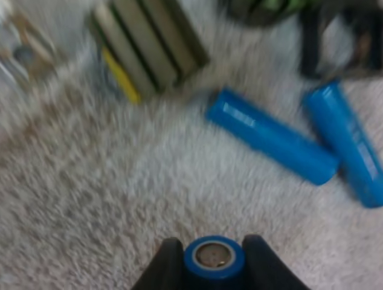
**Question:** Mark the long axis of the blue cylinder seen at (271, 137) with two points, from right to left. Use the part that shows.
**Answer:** (334, 175) and (212, 101)

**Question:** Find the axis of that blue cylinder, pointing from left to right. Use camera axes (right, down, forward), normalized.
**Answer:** [0.85, 0.51, 0.12]

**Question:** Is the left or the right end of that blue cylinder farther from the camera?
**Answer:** Right.

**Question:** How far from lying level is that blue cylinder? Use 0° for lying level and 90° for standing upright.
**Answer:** 1°.

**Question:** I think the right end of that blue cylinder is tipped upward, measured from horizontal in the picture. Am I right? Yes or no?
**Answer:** No.

